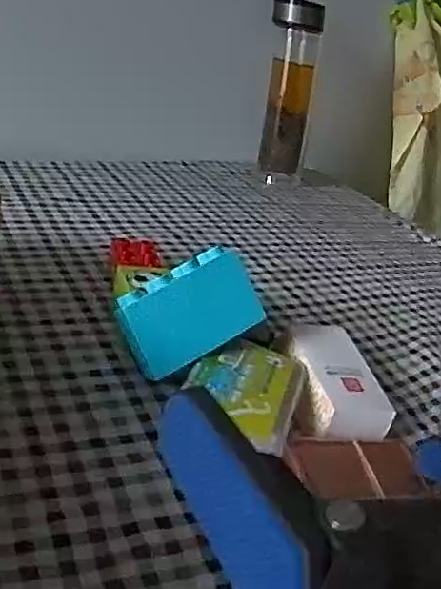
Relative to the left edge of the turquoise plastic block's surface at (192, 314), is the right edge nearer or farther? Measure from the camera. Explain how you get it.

Normal (right, down, forward): (0.32, -0.05, -0.95)
Result: farther

